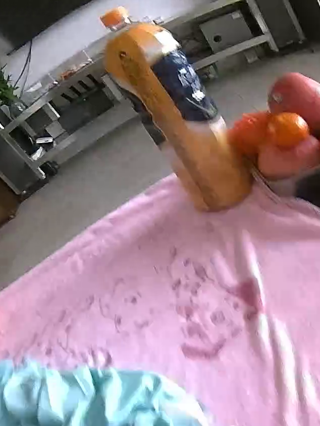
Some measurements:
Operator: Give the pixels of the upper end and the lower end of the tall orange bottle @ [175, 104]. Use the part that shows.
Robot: [114, 9] and [230, 206]
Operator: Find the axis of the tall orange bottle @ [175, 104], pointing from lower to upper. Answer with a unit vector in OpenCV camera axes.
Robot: x=-0.49, y=-0.75, z=-0.45
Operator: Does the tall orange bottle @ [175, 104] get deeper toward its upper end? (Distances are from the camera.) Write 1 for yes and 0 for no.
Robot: 0
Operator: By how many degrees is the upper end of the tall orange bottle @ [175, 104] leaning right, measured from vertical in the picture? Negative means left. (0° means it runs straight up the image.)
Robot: -30
